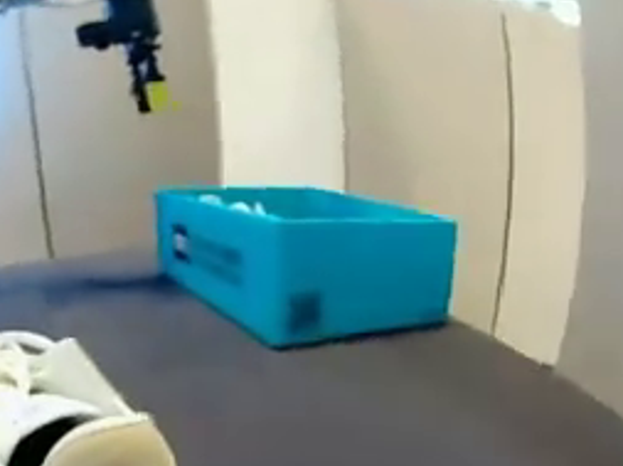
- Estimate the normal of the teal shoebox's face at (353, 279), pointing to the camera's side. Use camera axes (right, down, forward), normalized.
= [0.59, 0.17, -0.79]
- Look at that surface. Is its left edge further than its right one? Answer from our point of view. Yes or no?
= no
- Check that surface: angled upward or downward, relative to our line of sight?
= down
